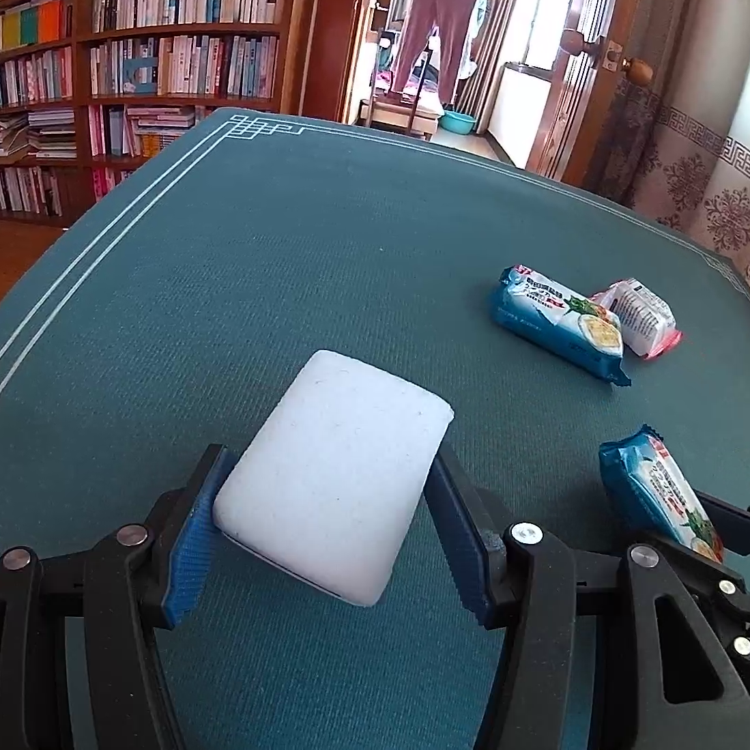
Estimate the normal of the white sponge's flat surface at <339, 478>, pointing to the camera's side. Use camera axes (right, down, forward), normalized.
x=0.19, y=-0.54, z=-0.82
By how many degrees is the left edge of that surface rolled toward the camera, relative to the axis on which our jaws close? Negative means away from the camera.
5
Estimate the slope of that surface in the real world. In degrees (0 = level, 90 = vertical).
7 deg
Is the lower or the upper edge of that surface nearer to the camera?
The lower edge
